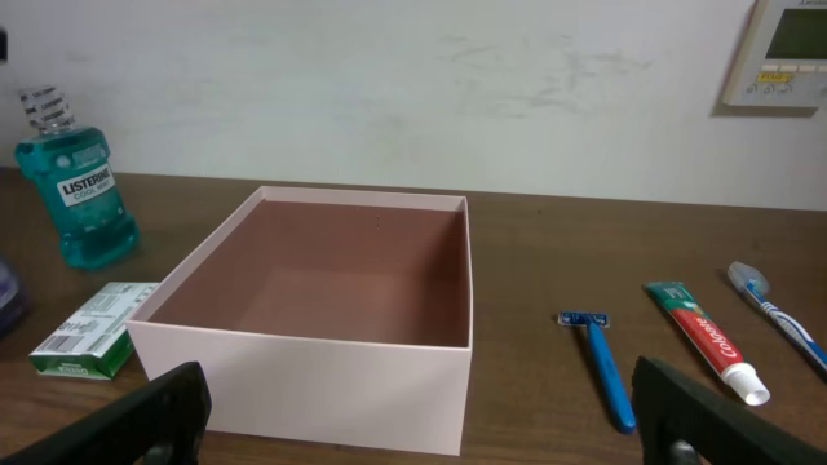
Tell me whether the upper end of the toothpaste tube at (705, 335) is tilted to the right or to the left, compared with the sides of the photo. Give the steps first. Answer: Ends: upper (657, 278); lower (762, 403)
Result: to the left
